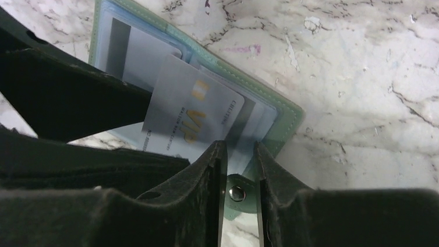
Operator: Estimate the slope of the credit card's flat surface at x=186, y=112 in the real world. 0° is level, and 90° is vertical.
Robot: 11°
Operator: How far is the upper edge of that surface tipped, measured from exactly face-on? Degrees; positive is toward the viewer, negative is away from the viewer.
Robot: 19
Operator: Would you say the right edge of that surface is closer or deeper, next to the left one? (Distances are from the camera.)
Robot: closer
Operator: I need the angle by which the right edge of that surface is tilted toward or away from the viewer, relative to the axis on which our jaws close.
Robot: 14° toward
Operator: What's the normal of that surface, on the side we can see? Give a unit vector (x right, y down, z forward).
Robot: [-0.35, 0.33, -0.88]
